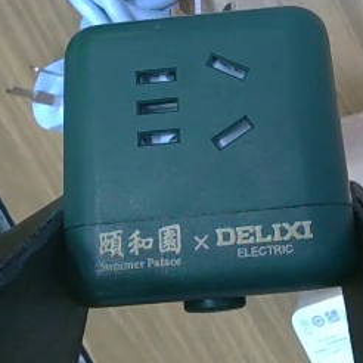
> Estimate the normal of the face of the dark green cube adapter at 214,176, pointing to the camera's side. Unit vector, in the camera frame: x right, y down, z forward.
(-0.11, -0.13, -0.98)
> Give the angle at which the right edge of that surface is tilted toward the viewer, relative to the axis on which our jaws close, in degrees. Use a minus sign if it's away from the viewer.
0
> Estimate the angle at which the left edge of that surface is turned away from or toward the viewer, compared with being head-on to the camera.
away by 3 deg
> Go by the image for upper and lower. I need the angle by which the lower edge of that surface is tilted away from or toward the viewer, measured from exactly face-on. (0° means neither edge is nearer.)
toward by 8 deg
